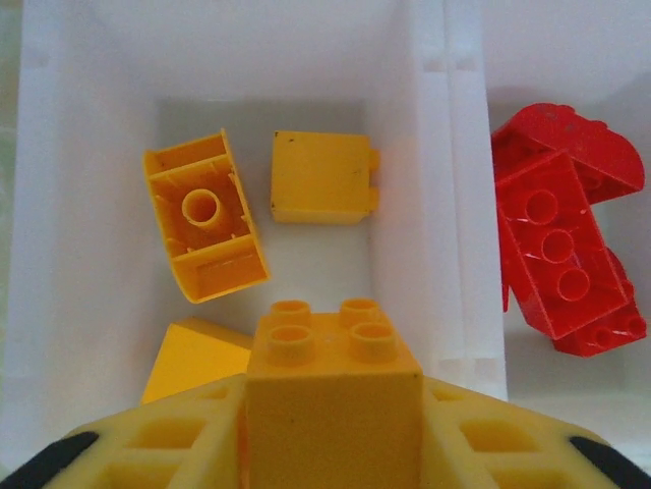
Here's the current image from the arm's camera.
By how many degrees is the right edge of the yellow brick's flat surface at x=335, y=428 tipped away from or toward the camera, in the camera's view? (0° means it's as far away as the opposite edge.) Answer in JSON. {"direction": "away", "degrees": 6}
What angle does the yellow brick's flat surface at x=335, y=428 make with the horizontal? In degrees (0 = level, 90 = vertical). 12°.
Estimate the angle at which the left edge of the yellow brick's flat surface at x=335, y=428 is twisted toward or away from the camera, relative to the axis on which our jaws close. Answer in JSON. {"direction": "toward", "degrees": 5}
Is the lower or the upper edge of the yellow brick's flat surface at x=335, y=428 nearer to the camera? Upper.
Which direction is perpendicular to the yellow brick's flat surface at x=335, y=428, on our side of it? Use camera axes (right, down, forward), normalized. [0.07, 0.10, -0.99]
